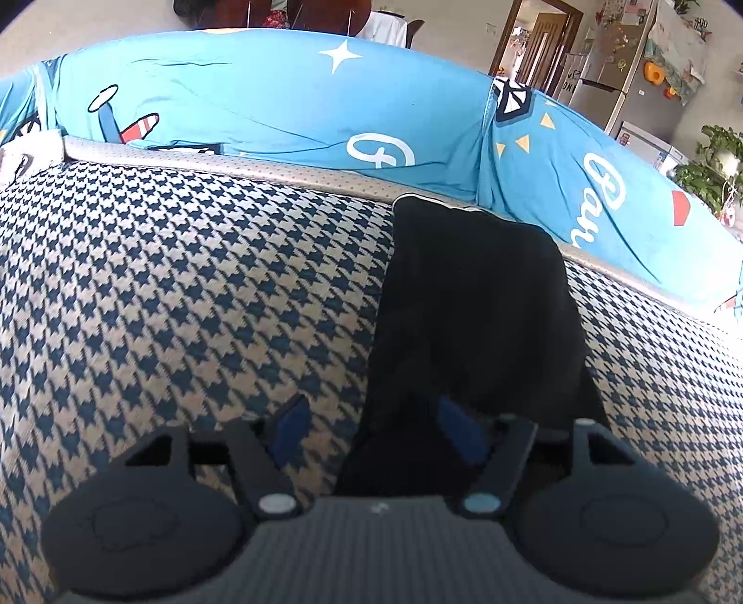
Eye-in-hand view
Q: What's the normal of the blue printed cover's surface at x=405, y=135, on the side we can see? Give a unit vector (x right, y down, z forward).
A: (-0.03, 0.39, -0.92)
